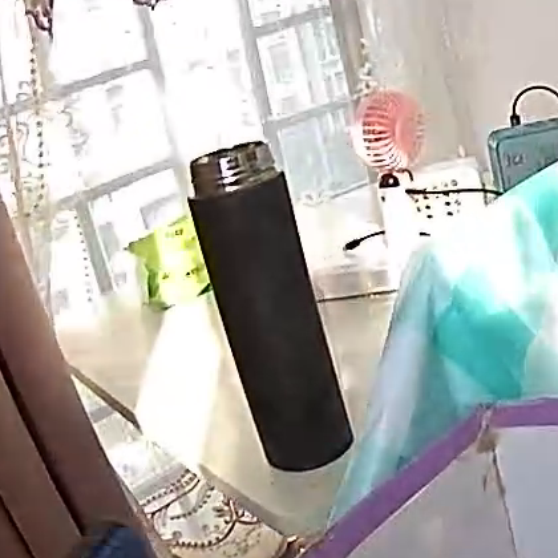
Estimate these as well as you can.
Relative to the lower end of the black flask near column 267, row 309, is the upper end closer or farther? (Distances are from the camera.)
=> closer
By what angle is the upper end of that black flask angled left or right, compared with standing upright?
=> 2 degrees right
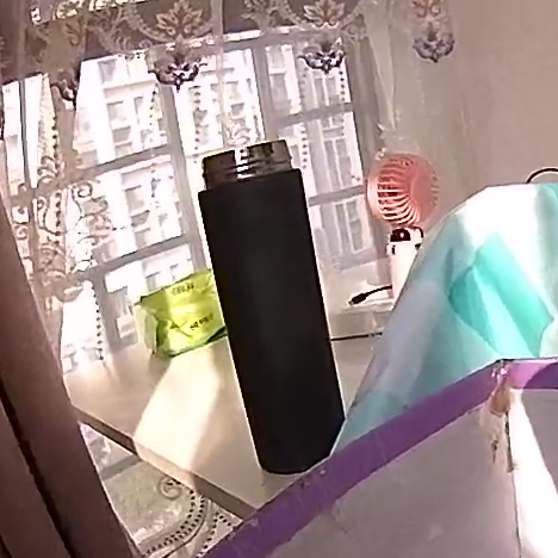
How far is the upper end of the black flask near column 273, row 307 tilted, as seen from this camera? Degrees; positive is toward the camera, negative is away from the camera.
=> 3
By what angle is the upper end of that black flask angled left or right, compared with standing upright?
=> 3 degrees right
